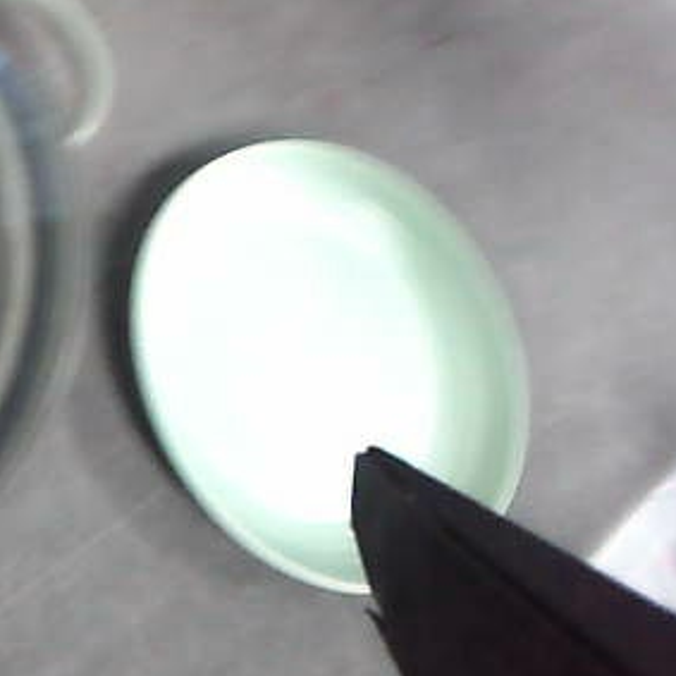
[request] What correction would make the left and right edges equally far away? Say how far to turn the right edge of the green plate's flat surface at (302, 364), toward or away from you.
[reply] Turn it toward me by 36°.
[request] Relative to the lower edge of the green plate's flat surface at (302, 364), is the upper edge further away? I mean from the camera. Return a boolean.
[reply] True
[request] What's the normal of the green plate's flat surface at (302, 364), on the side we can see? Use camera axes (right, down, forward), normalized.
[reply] (0.59, -0.24, -0.77)
